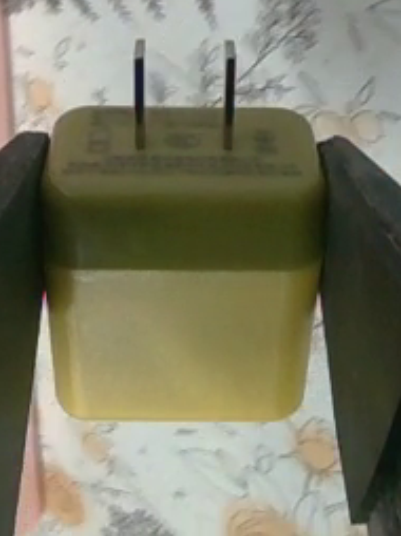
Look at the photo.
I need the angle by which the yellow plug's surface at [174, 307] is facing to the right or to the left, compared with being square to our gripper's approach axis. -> 0 deg.
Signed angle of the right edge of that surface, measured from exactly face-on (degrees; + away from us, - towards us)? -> -2
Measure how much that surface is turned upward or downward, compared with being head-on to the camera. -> Downward by 39 deg.
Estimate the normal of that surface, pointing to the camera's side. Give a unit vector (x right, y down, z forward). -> [0.00, 0.60, -0.80]
